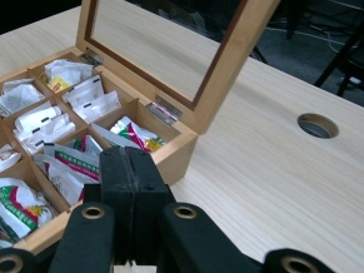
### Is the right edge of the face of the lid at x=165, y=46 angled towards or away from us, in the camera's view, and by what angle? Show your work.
Normal (right, down, forward): x=-0.56, y=0.22, z=-0.80
Result: towards us by 37 degrees

